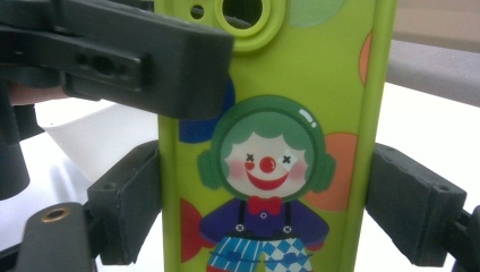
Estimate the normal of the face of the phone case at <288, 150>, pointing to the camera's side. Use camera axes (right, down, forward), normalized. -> (-0.02, 0.23, -0.97)
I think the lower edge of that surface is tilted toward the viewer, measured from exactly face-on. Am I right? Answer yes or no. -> no
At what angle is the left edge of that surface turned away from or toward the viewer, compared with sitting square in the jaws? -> 2 degrees away
